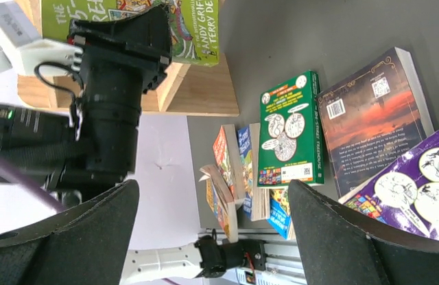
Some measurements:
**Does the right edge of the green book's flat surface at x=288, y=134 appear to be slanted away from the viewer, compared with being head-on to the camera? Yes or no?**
no

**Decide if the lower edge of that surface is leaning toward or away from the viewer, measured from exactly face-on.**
toward

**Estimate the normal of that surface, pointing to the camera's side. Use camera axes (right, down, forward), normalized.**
x=-0.84, y=-0.16, z=-0.52

